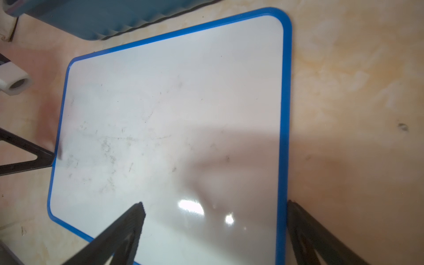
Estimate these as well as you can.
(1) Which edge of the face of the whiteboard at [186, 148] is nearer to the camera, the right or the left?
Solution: the right edge
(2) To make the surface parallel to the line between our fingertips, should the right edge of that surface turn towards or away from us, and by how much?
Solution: turn it 22 deg away from us
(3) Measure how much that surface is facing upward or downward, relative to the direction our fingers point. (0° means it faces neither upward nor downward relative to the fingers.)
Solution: 32 deg upward
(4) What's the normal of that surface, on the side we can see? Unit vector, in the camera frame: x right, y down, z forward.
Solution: x=-0.38, y=-0.08, z=-0.92
